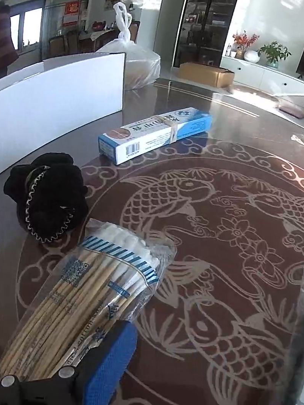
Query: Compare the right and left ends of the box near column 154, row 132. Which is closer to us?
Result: Left
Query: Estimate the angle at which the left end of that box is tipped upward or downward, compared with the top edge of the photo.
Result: 20 degrees down
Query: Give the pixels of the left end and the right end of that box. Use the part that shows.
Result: column 100, row 154 and column 210, row 115
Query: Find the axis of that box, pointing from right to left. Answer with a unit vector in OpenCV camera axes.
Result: [-0.76, 0.46, -0.46]
